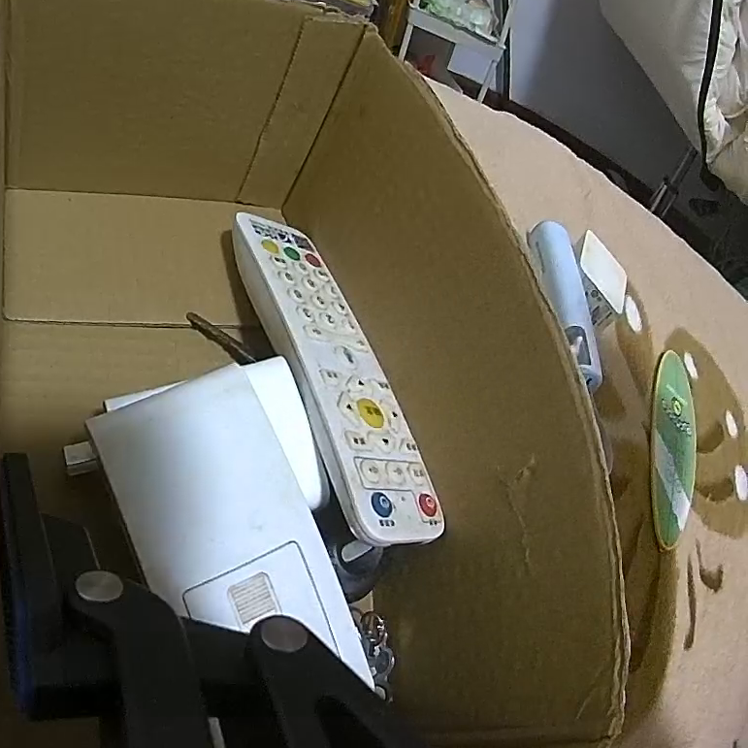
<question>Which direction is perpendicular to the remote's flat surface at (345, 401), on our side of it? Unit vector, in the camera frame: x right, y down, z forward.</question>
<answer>(0.57, -0.63, -0.52)</answer>
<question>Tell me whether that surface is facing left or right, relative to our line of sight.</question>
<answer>Right.</answer>
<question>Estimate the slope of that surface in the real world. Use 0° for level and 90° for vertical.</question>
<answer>15°.</answer>
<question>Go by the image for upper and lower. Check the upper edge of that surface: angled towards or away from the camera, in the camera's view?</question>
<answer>Away.</answer>
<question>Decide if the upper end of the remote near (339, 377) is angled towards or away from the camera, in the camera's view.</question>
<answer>Away.</answer>
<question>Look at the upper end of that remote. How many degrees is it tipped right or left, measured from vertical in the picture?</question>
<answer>Left by 25°.</answer>
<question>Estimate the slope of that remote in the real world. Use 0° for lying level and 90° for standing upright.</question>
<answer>8°.</answer>
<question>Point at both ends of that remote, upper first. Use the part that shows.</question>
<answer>(249, 208) and (407, 554)</answer>
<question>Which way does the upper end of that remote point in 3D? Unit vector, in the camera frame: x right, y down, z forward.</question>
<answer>(-0.43, -0.77, 0.47)</answer>
